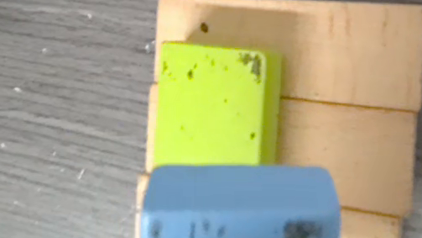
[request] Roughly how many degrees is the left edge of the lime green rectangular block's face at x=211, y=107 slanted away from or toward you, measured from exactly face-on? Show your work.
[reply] Normal (right, down, forward): x=-0.41, y=0.13, z=-0.90
Result: away from me by 24 deg
